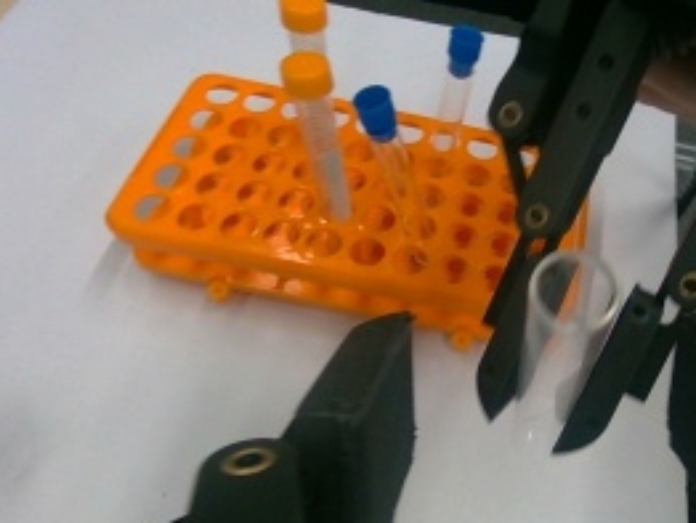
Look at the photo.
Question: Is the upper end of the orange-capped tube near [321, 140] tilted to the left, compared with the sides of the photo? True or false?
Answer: true

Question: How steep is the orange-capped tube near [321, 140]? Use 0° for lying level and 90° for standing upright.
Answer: 84 degrees

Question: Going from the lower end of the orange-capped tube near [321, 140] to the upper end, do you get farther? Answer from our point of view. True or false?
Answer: false

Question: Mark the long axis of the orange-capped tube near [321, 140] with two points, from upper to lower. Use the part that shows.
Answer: [300, 53] and [340, 220]

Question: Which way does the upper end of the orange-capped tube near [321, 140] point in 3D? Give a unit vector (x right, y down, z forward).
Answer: [-0.14, -0.63, -0.76]

